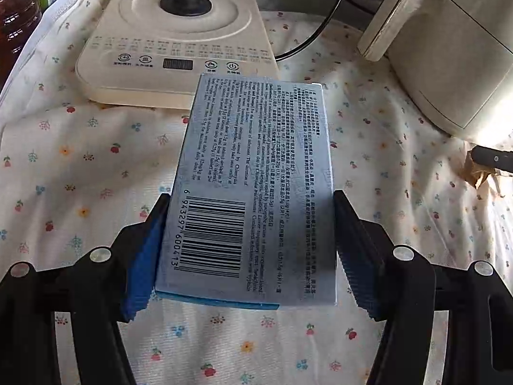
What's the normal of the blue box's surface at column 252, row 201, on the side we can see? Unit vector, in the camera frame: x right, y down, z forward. (0.11, -0.42, -0.90)
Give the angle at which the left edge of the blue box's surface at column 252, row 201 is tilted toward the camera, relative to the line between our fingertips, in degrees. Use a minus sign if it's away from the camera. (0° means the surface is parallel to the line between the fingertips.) 5
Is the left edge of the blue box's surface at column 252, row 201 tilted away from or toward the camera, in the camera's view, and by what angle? toward by 6°
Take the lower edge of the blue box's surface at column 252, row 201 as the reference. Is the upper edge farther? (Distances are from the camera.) yes
